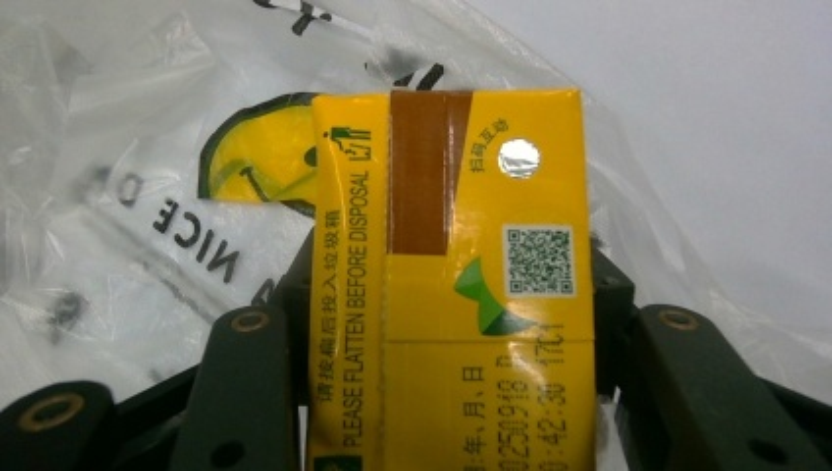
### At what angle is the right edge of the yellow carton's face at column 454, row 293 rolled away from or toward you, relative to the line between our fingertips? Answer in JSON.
{"direction": "toward", "degrees": 3}

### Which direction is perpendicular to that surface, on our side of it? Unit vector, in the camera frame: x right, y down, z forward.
(-0.04, -0.12, -0.99)

